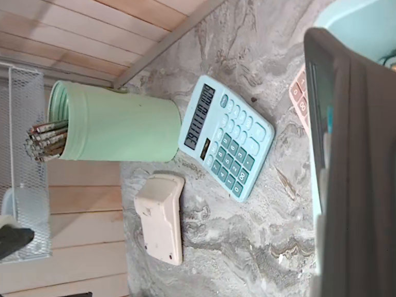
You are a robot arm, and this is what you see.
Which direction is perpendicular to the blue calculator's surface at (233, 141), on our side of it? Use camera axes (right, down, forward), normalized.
[-0.80, 0.04, -0.60]

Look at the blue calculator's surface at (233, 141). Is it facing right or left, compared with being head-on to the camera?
Left.

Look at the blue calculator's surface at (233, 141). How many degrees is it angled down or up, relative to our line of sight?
Down by 2 deg.

